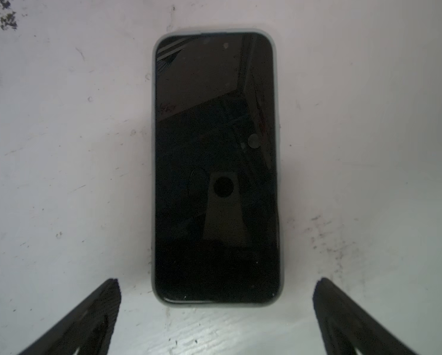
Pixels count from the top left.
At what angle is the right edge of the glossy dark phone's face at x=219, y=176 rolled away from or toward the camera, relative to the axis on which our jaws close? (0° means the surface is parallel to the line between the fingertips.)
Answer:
3° toward the camera
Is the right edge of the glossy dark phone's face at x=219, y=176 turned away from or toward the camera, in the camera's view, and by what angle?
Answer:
2° toward the camera
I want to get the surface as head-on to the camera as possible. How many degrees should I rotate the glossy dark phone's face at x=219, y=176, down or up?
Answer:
turn it 3° down
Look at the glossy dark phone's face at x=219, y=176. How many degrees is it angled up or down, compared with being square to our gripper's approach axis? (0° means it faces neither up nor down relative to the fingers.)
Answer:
31° up
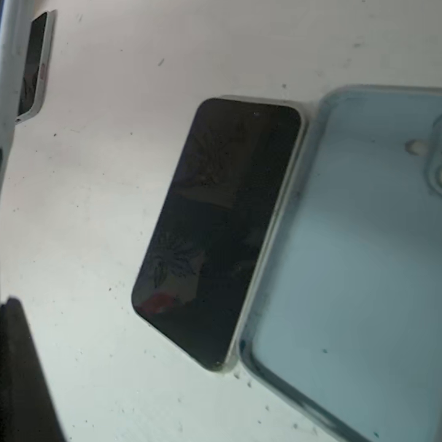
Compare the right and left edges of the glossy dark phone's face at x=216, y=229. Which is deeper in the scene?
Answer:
the left edge
